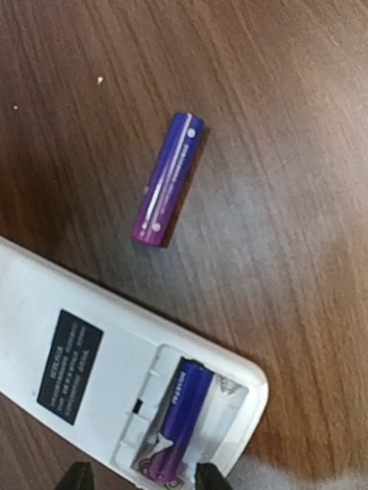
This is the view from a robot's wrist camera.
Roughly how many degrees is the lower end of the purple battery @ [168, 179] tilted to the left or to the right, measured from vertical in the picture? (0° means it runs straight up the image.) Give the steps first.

Ends: lower [146, 244]; upper [191, 113]
Result: 19° to the left

